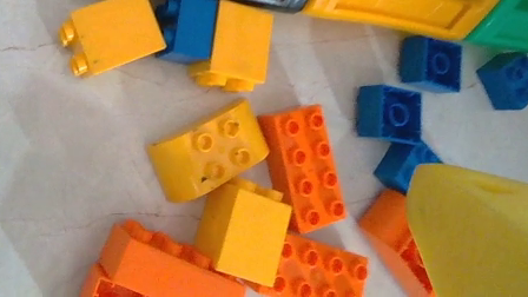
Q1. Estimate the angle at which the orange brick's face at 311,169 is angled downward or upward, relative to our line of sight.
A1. 5° down

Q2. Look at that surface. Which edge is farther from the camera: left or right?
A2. Right

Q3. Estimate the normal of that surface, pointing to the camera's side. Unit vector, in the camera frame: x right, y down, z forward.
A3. x=0.49, y=0.05, z=-0.87

